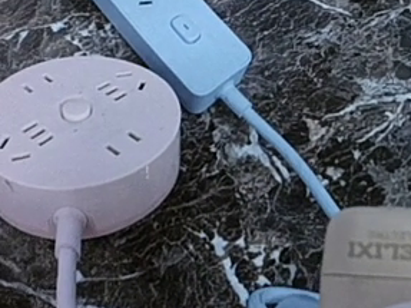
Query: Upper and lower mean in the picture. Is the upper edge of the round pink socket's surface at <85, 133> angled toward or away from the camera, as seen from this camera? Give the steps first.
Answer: Normal (right, down, forward): [0.15, -0.71, -0.69]
Result: away
